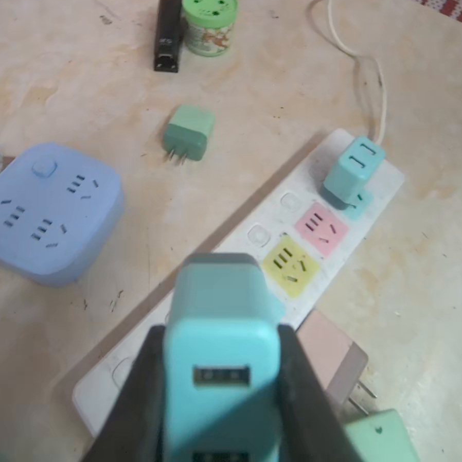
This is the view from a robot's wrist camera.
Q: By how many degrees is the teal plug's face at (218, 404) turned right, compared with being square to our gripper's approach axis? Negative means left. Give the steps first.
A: Normal (right, down, forward): (0.03, 0.22, -0.98)
Fingers: (-0.03, -0.63, 0.78)
Result: -1
